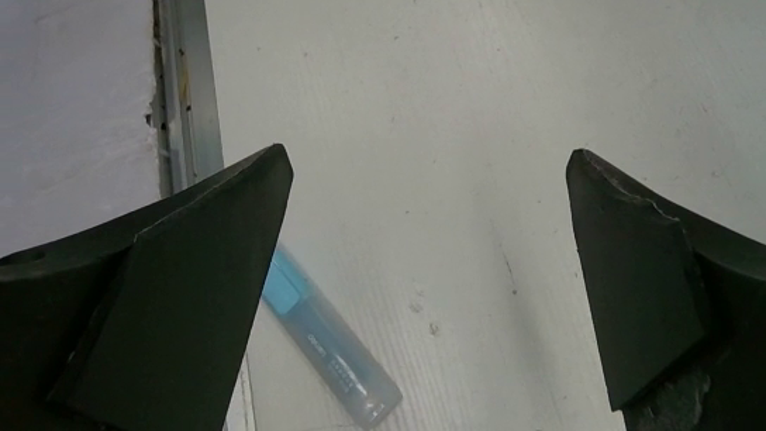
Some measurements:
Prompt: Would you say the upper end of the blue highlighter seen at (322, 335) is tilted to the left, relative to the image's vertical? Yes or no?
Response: Yes.

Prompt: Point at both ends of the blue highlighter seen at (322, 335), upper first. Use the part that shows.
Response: (264, 258) and (384, 416)

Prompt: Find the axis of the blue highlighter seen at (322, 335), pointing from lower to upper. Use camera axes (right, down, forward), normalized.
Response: [-0.64, -0.74, 0.21]

